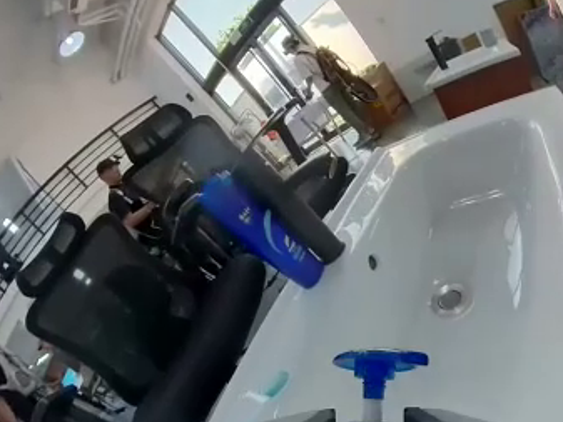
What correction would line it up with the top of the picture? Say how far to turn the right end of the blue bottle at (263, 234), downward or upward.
Turn it 40 degrees upward
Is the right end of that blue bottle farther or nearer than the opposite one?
Farther
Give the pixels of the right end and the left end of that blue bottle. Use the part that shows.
(318, 280) and (204, 184)
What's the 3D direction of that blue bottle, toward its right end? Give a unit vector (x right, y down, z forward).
(0.72, 0.67, 0.19)
